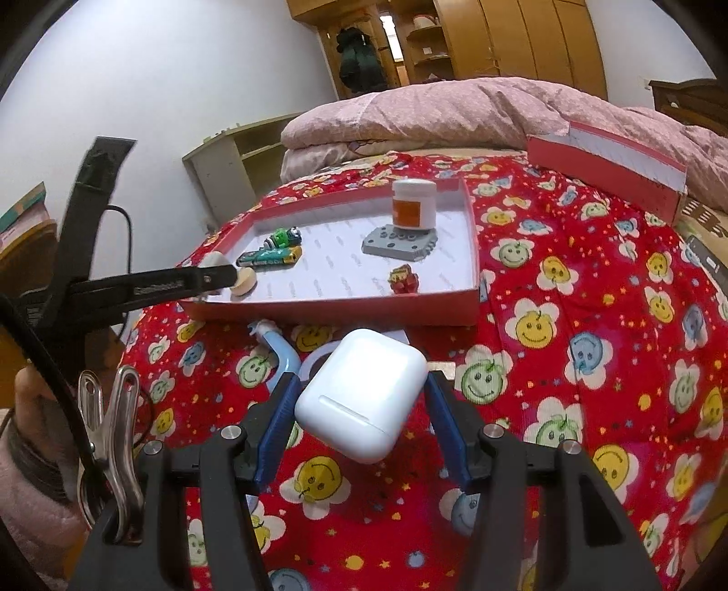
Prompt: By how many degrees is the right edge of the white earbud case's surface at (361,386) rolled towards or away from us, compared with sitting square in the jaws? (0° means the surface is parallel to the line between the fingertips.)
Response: 4 degrees towards us

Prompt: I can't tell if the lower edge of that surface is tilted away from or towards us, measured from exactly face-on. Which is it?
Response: towards us

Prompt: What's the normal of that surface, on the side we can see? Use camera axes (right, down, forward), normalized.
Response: x=-0.07, y=-0.67, z=-0.74

